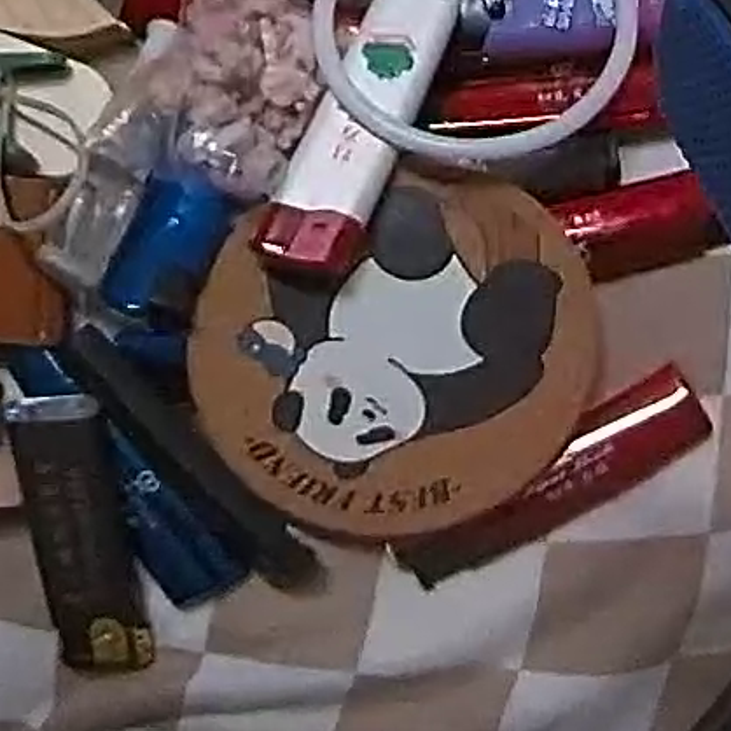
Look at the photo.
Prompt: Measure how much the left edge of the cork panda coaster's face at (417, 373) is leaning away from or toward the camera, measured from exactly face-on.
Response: 0 degrees

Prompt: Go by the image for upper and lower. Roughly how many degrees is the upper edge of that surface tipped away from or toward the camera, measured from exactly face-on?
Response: toward by 3 degrees

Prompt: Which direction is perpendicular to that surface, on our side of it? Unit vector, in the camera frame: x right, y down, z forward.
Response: [-0.04, 0.04, -1.00]

